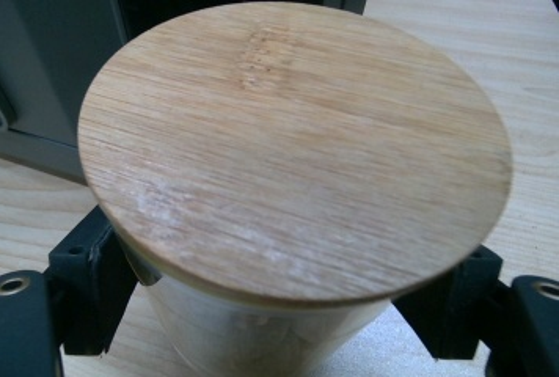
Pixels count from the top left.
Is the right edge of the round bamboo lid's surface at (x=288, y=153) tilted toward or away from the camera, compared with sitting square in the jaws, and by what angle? 0°.
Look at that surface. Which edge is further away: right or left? The right edge.
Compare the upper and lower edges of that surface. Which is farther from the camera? The upper edge.
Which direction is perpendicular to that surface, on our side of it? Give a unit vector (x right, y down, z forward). (0.14, -0.56, -0.82)
